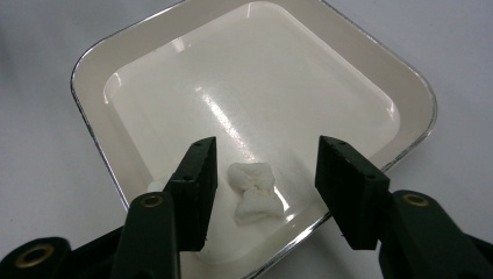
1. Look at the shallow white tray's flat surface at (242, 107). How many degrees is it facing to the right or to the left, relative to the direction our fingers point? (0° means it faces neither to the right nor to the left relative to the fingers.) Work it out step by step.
Normal (right, down, forward): (-0.05, -0.45, -0.89)
Fingers: (-0.01, -0.31, 0.95)
Result: 5° left
